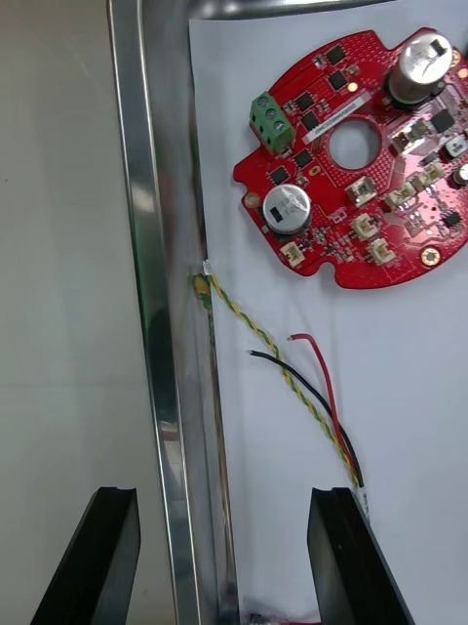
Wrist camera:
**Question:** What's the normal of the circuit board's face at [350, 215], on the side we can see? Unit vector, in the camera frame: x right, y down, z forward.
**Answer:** x=-0.14, y=0.08, z=-0.99

